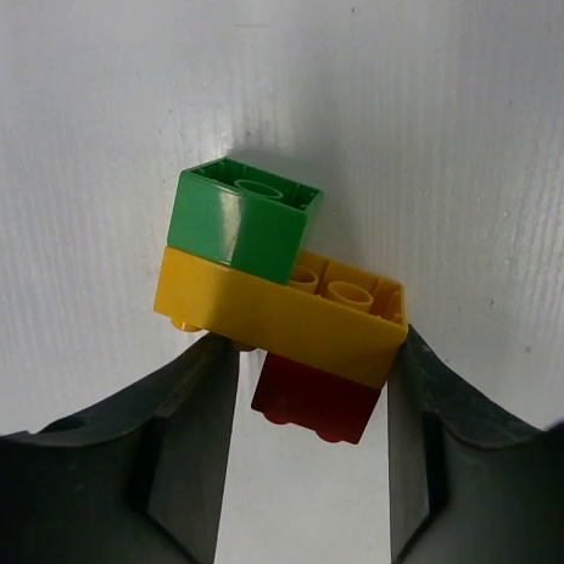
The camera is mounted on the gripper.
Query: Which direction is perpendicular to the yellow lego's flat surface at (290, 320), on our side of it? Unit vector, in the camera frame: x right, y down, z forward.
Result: [-0.11, 0.30, -0.95]
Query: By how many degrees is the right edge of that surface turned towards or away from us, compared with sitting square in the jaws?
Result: Towards by 2°.
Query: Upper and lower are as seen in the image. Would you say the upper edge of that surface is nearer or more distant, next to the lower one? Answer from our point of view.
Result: Nearer.
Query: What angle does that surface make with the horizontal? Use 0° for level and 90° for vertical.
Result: 5°.
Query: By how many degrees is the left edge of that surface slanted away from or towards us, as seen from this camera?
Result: Away by 6°.
